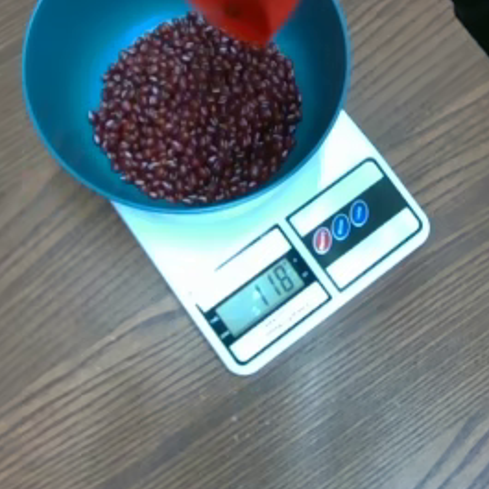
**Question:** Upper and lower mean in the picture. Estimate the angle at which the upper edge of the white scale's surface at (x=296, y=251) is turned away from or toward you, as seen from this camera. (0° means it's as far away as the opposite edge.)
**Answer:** away from me by 5 degrees

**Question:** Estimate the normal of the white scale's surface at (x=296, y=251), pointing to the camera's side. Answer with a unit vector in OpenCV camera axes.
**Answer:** x=0.04, y=-0.09, z=-0.99

